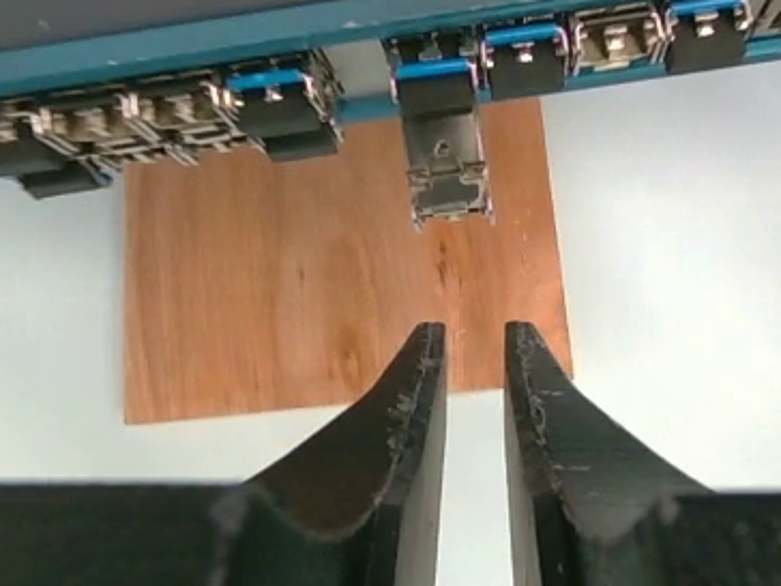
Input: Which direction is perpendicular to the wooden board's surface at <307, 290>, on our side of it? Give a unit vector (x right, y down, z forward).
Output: x=-0.09, y=-0.15, z=-0.98
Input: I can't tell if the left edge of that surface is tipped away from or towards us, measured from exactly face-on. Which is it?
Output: Away
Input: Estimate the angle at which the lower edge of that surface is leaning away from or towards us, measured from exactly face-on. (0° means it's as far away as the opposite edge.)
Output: 9° towards
